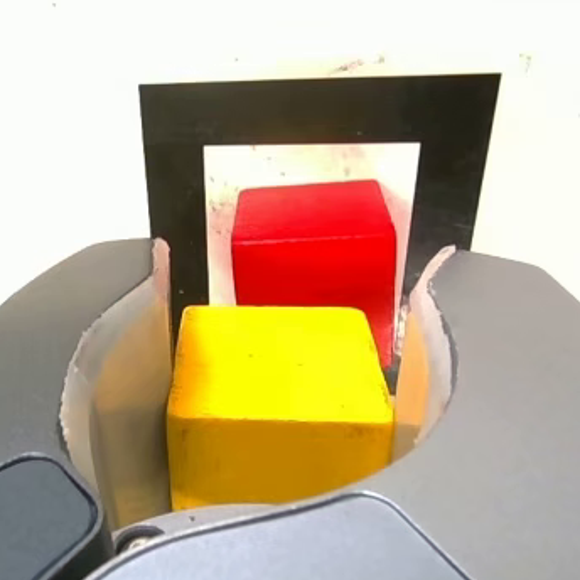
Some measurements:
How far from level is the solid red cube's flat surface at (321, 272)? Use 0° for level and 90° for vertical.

1°

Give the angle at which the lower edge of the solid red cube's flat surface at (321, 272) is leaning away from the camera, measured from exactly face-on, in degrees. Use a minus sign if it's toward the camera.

26

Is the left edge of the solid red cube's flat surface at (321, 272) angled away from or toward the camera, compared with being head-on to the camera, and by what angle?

toward by 3°

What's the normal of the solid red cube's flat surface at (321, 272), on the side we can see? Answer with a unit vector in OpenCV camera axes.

[0.01, 0.46, -0.89]

